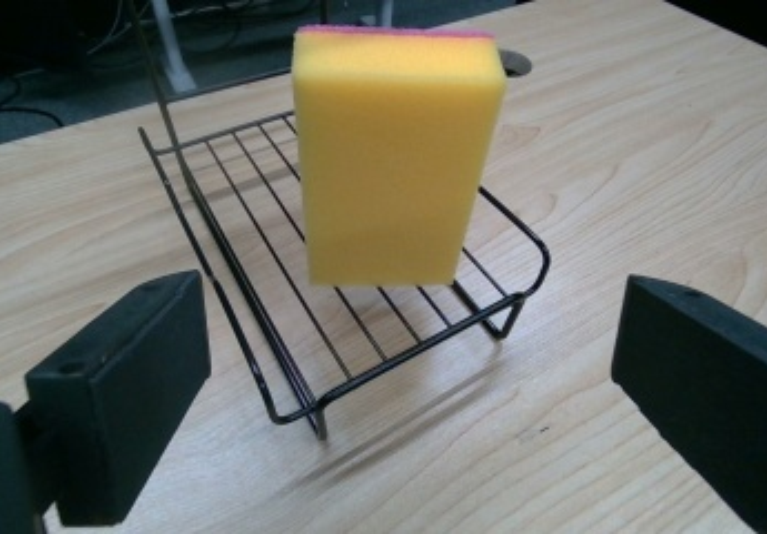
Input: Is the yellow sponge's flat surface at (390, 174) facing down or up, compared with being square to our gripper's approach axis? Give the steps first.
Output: Normal (right, down, forward): x=0.07, y=0.77, z=-0.63
Fingers: x=-0.04, y=-0.30, z=0.95
Result: Down
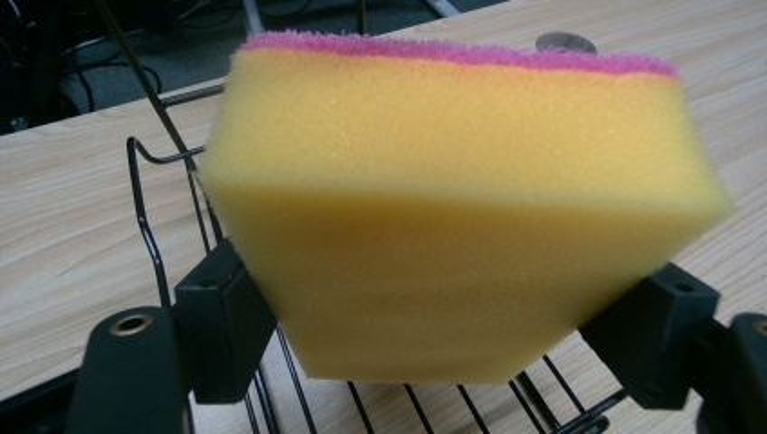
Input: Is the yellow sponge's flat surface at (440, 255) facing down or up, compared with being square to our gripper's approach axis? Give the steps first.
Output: Normal (right, down, forward): x=-0.04, y=0.83, z=-0.56
Fingers: x=0.00, y=-0.30, z=0.95
Result: Down
